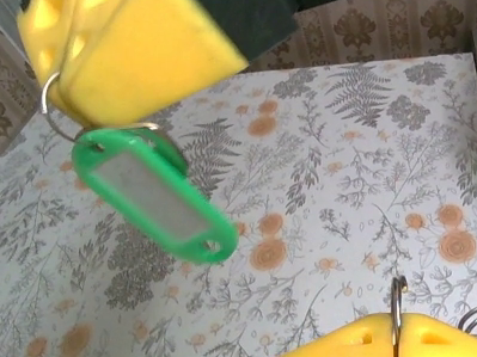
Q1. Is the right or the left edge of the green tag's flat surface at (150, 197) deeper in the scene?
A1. The left edge.

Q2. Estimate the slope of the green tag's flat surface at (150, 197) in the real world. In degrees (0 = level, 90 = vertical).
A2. 74 deg.

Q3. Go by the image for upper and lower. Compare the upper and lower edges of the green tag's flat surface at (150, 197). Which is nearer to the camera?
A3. The upper edge.

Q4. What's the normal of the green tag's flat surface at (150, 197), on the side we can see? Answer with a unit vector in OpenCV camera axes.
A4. x=-0.28, y=0.54, z=-0.79

